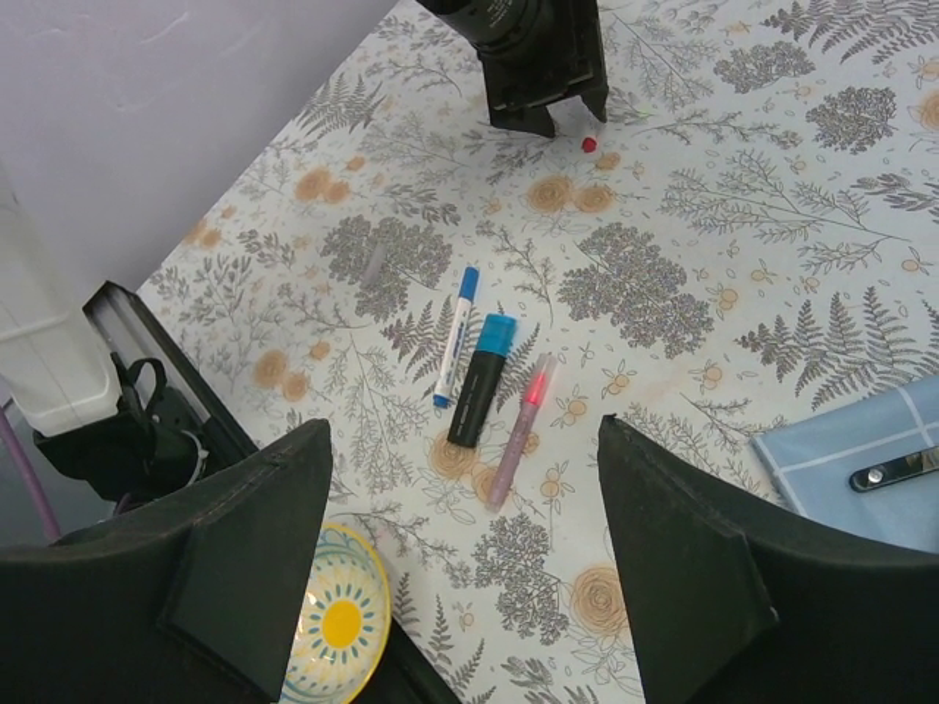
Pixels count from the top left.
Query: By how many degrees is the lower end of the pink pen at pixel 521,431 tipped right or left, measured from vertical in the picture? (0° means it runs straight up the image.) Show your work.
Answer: Ends: lower 491,509; upper 549,354
Result: Left by 21°
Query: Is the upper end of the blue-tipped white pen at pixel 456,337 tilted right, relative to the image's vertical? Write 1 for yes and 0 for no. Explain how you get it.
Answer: Ends: upper 473,267; lower 439,407
Result: 1
